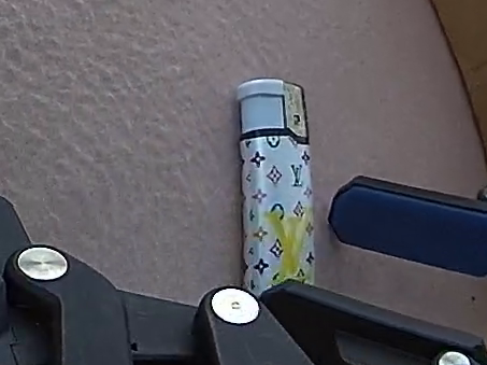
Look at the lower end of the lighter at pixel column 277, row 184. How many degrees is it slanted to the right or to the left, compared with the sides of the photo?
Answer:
2° to the right
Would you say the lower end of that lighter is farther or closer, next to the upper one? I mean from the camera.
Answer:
closer
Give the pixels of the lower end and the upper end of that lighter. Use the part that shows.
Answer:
column 276, row 291 and column 270, row 76
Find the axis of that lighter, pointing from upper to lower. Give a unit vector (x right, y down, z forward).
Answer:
x=0.07, y=0.99, z=-0.15
